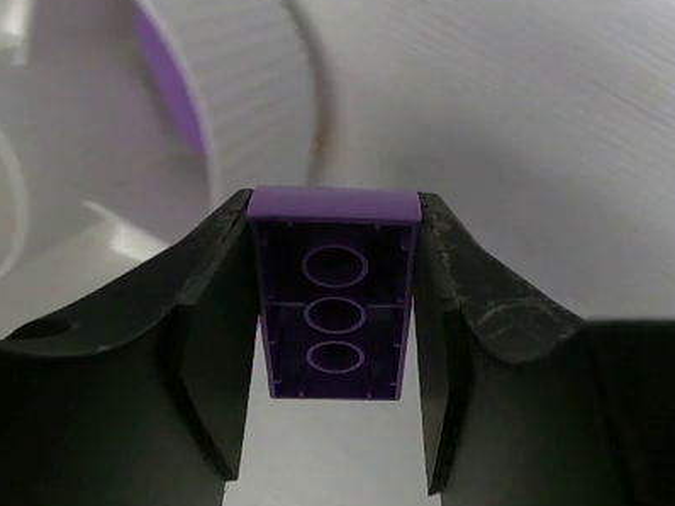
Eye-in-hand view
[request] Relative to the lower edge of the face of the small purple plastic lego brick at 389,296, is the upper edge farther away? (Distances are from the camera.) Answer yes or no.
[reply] No
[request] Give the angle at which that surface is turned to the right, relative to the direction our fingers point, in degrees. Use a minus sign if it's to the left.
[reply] 0
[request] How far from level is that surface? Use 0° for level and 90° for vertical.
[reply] 25 degrees
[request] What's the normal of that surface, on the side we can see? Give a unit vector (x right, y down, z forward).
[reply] [-0.03, 0.69, -0.72]
